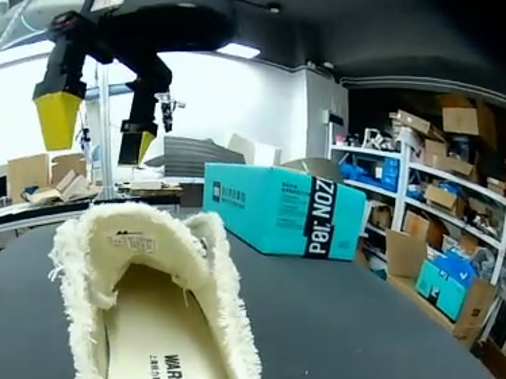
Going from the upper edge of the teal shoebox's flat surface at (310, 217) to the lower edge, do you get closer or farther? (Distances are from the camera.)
Farther.
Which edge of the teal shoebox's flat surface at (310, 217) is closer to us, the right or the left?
The left edge.
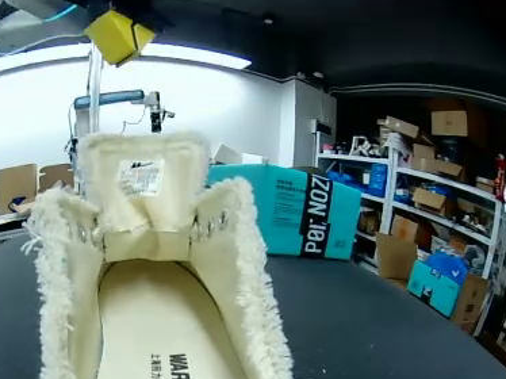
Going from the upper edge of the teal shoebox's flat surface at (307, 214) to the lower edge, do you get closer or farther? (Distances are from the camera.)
Farther.
